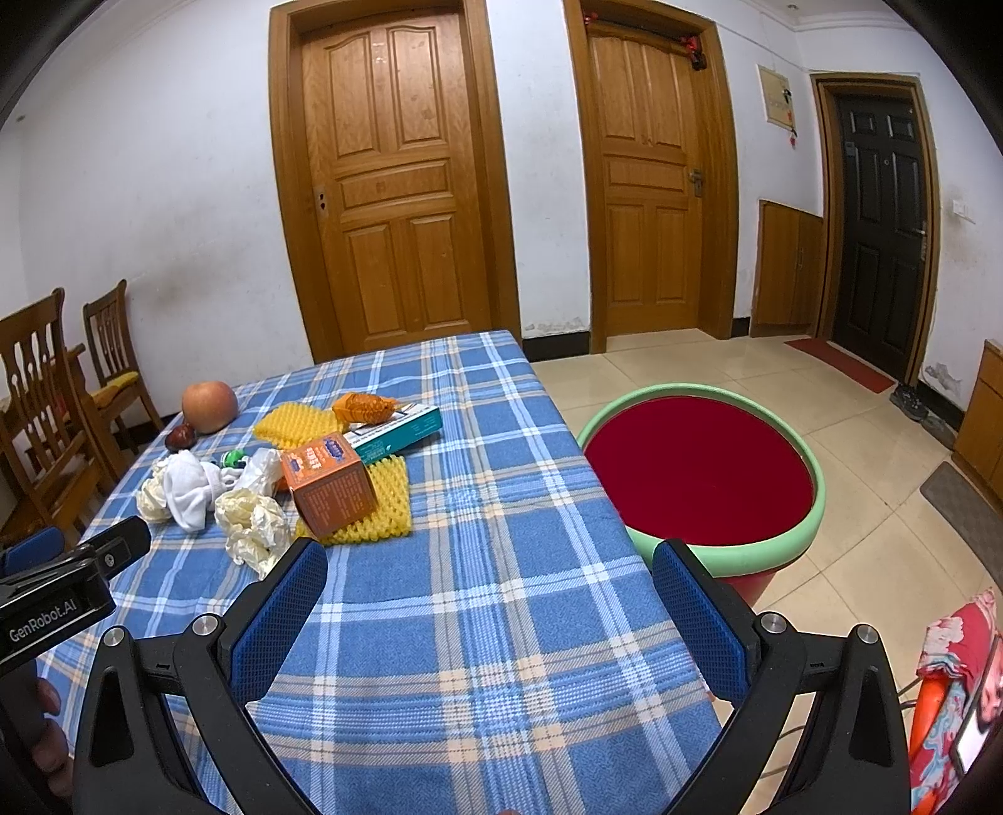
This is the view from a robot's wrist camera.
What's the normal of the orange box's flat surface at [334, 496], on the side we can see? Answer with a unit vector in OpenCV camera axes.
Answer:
[0.64, 0.36, -0.68]
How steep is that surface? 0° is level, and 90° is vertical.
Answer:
88°
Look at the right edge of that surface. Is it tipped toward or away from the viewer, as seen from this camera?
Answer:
away
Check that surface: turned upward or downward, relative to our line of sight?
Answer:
down
